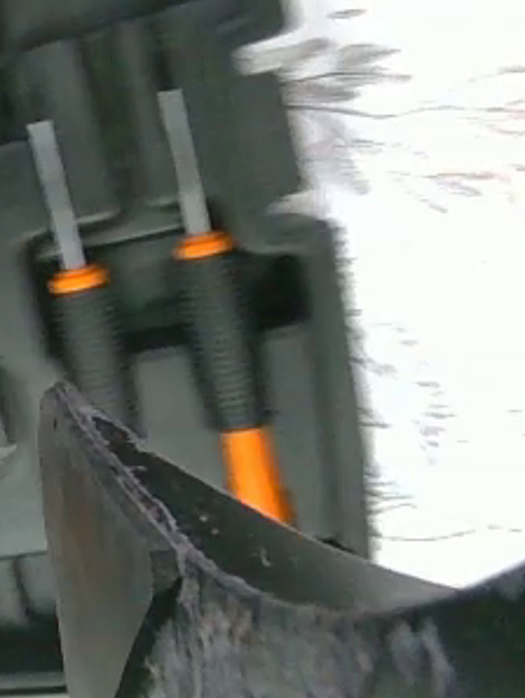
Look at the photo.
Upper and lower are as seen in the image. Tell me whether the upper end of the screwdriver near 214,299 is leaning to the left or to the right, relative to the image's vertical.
Left.
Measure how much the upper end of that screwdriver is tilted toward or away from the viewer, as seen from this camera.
8° toward.
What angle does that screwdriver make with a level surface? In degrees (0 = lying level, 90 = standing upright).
5°.
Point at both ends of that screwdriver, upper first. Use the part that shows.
165,79 and 264,527
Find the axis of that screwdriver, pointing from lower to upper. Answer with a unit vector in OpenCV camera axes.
(-0.19, -0.96, -0.18)
